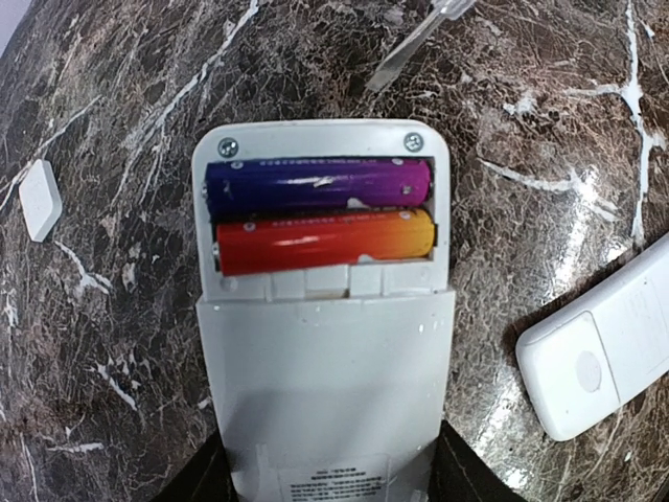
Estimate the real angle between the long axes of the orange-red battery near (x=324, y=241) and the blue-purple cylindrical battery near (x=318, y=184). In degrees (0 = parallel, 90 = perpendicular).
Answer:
3°
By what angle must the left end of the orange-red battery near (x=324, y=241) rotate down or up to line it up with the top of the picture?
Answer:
Turn it up by 6°
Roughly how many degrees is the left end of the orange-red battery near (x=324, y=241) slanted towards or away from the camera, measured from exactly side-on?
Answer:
Towards the camera by 7°
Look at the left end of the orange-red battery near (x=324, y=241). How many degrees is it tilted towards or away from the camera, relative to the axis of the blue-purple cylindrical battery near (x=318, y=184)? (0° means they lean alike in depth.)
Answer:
Towards the camera by 1°
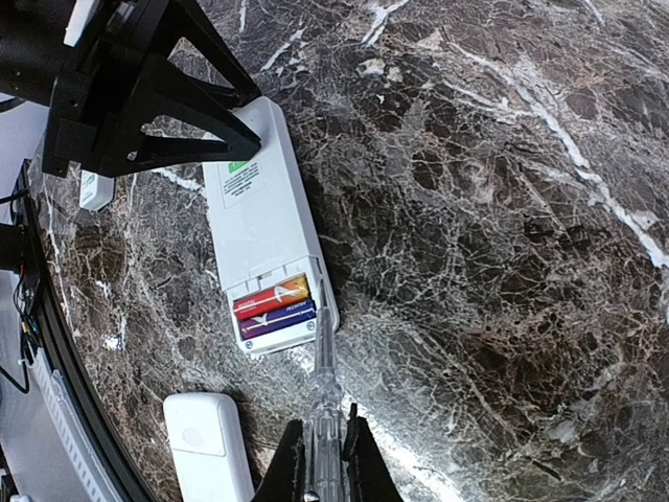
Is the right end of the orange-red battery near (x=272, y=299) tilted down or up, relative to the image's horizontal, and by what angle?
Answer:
Up by 21°
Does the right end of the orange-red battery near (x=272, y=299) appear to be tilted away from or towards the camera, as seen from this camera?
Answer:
Towards the camera
